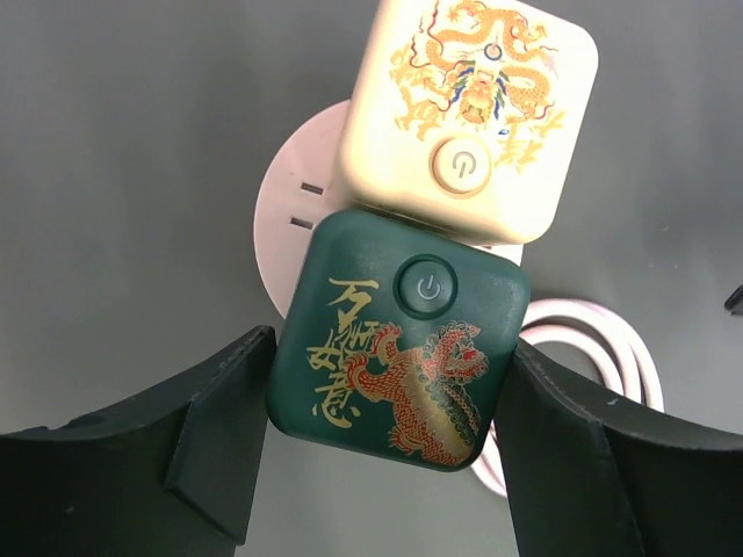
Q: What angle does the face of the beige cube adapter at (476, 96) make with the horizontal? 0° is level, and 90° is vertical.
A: 1°
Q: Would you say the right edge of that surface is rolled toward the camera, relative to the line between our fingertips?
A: No
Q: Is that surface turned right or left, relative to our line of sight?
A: Right
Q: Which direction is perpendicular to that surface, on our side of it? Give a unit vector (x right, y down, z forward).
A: x=0.18, y=0.05, z=-0.98
